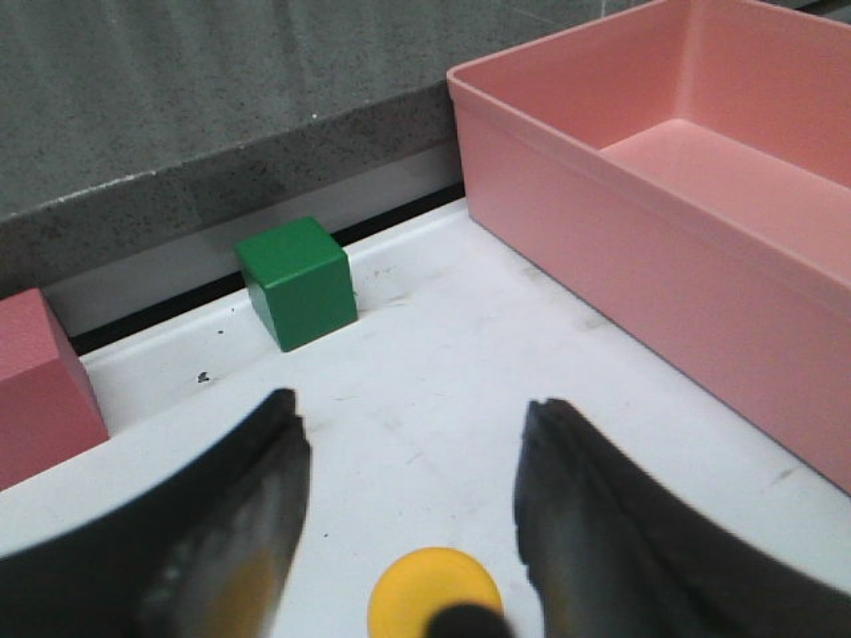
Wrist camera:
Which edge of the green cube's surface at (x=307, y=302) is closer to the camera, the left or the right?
The left edge
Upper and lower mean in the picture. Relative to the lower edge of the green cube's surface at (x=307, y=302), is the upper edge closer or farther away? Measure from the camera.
Closer
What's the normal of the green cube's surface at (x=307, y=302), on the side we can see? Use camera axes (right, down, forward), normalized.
x=0.51, y=0.55, z=-0.66
